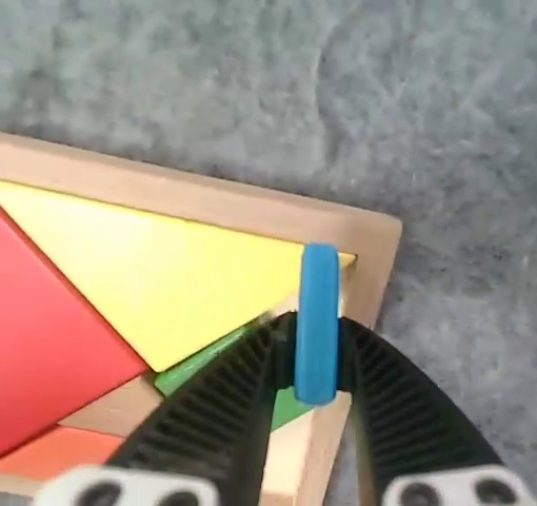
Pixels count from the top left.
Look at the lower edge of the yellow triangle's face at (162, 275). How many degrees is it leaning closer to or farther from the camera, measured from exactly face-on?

25 degrees farther

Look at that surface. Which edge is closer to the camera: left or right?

right

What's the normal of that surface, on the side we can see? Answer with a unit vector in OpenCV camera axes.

(-0.13, 0.36, -0.93)

